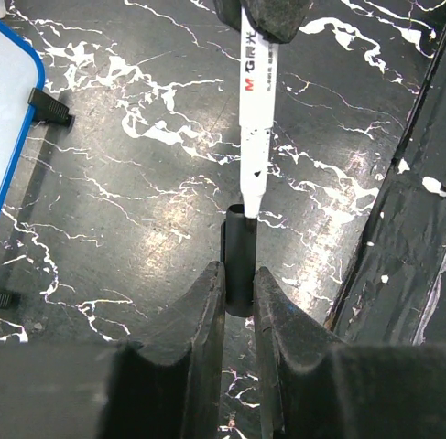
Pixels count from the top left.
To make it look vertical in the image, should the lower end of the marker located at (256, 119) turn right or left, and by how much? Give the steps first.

Ends: lower (252, 218); upper (259, 8)
Result: turn it right by 2°

